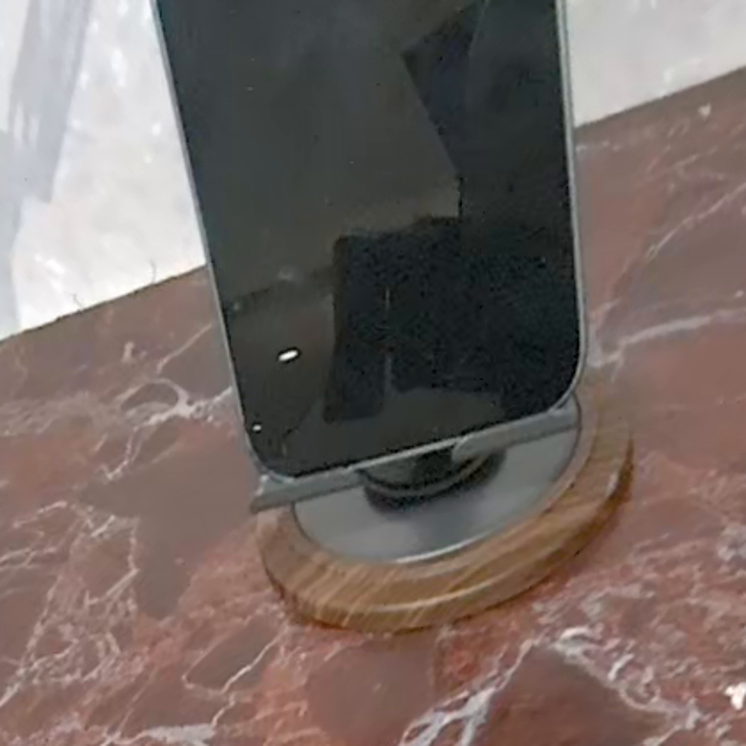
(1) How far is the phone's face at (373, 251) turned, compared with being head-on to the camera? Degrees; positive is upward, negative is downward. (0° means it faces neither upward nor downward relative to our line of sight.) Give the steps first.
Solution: Normal (right, down, forward): x=-0.09, y=0.16, z=-0.98
Result: -5
